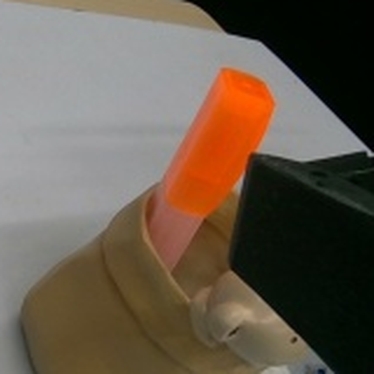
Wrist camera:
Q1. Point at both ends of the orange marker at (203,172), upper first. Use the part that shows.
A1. (260,78) and (150,258)

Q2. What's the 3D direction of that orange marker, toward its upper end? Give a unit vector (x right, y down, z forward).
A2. (0.46, -0.81, -0.38)

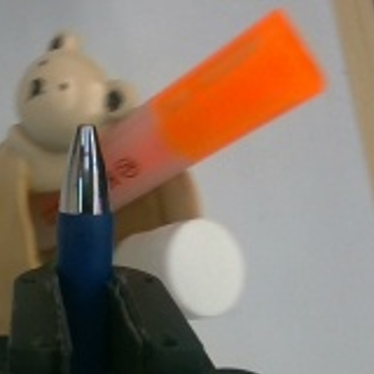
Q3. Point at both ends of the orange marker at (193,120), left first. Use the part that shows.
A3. (97,181) and (306,48)

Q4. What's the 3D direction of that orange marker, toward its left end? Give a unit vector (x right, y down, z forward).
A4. (-0.79, 0.42, 0.45)

